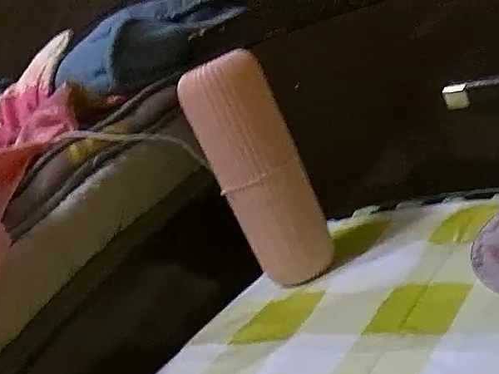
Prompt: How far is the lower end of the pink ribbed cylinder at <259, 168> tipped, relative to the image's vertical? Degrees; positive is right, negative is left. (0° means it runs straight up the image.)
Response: 25

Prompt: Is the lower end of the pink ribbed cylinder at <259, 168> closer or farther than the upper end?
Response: Farther.

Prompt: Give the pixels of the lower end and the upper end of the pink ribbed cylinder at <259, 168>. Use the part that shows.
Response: <310, 278> and <209, 61>

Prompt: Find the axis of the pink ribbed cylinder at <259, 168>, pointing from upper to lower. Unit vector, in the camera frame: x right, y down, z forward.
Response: (0.43, 0.89, 0.17)

